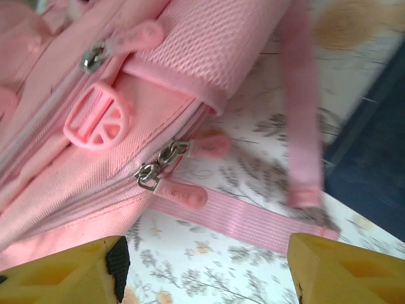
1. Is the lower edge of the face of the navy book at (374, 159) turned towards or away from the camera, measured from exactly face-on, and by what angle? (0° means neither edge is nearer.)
7° towards
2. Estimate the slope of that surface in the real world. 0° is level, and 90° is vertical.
2°
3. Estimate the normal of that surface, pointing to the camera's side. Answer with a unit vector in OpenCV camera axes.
(-0.58, -0.15, -0.80)
